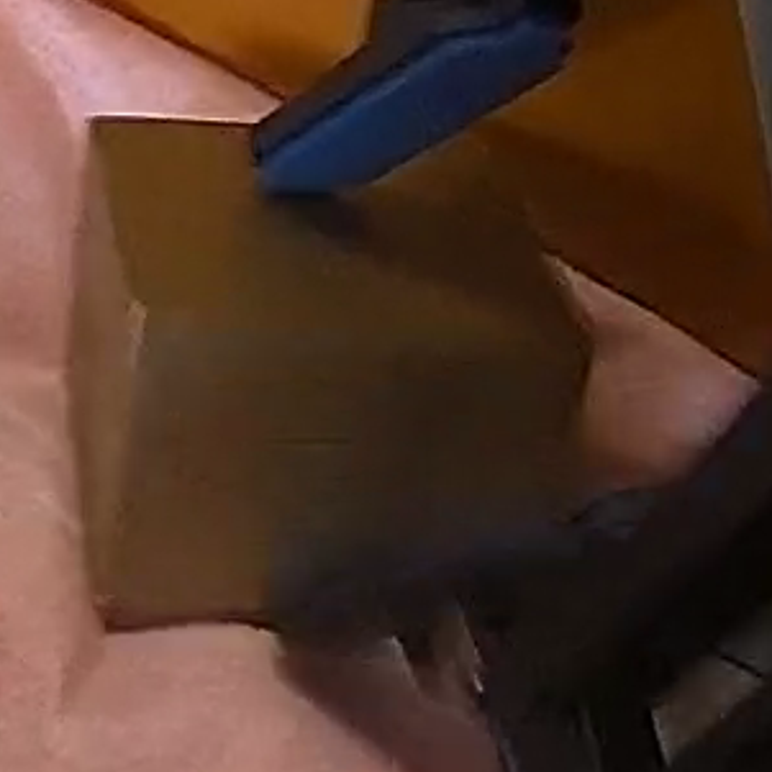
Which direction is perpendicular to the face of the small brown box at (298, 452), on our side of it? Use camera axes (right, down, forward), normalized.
[0.24, 0.54, -0.80]
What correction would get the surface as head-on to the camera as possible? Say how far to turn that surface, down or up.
Turn it 36° up
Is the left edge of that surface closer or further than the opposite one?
Closer
